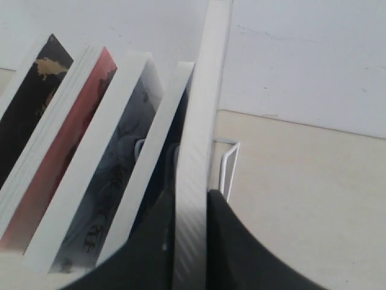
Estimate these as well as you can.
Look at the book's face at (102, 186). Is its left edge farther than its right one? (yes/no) No.
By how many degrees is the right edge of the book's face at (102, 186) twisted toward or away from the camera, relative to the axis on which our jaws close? 70° away from the camera.
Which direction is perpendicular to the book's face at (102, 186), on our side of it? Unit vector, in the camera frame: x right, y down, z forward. (0.94, 0.17, -0.28)
